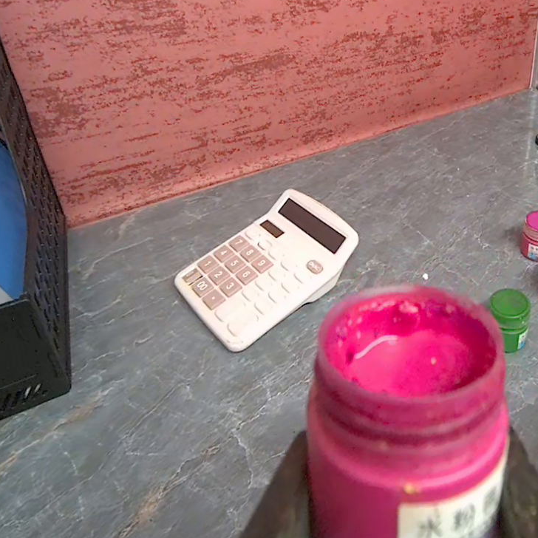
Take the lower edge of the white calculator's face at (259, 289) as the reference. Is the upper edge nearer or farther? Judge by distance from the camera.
farther

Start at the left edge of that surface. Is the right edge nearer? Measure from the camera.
yes

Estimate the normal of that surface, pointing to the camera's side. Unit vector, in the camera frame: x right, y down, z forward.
x=-0.28, y=-0.69, z=-0.67

